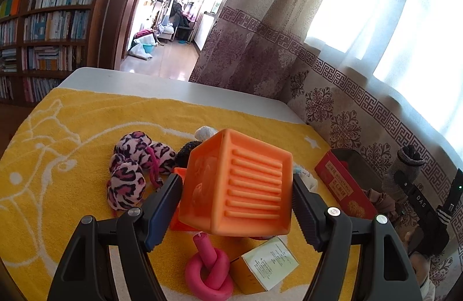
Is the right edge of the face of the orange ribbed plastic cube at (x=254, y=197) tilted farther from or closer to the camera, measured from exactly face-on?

Farther

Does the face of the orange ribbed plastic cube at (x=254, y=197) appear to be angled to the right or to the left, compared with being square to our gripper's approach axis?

Right

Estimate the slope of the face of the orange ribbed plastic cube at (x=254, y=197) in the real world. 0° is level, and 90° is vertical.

35 degrees

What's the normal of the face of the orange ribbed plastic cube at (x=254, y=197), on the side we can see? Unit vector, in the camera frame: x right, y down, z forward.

x=0.46, y=-0.20, z=-0.86

